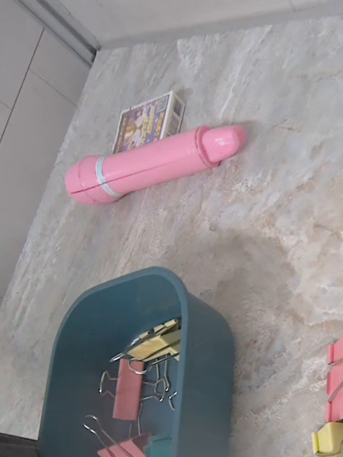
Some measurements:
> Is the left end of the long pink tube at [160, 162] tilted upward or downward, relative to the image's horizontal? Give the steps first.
Ends: left [68, 191]; right [246, 135]
Result: down
